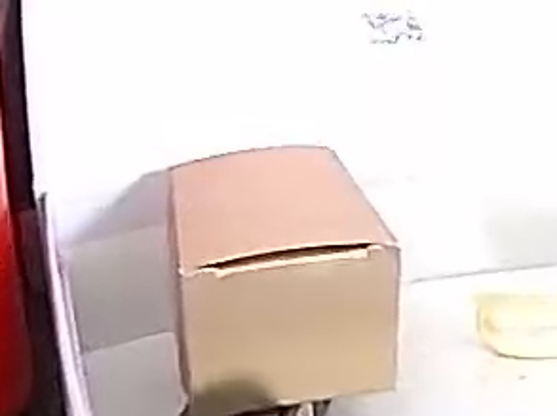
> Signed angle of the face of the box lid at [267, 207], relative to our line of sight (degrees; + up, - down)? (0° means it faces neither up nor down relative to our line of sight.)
74
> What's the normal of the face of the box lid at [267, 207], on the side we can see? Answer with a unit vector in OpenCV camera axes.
x=-0.05, y=-0.96, z=-0.27
